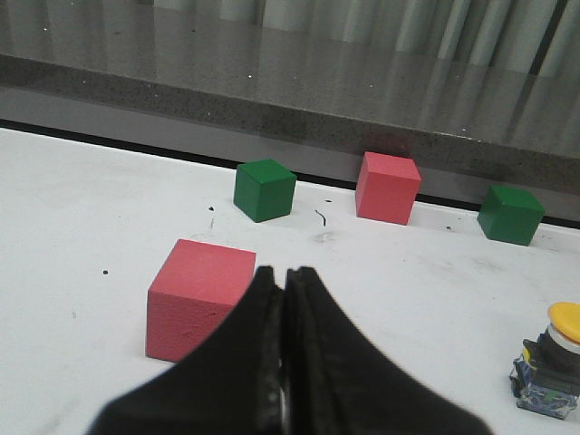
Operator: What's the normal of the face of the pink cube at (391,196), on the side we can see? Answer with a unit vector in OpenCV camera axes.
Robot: x=-0.11, y=0.52, z=-0.85
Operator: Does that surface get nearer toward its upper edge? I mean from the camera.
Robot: yes
